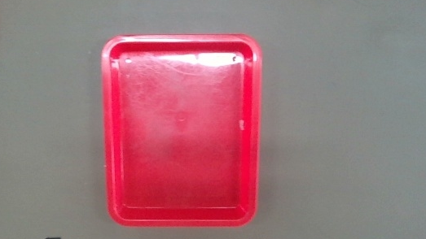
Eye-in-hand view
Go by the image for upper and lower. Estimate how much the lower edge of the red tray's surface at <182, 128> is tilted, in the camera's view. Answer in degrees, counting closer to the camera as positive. -8
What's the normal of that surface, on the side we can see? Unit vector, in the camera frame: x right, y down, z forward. x=0.08, y=0.11, z=-0.99
